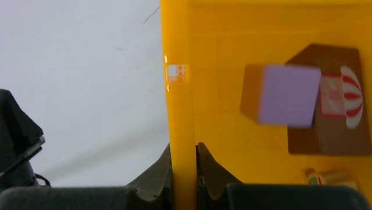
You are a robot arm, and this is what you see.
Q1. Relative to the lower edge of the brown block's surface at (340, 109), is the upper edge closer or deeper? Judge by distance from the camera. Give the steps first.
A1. Normal (right, down, forward): x=0.03, y=0.10, z=-0.99
Result: closer

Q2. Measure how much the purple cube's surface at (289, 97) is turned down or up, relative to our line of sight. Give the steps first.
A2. Normal (right, down, forward): x=-0.06, y=0.21, z=-0.98
Result: 11° down

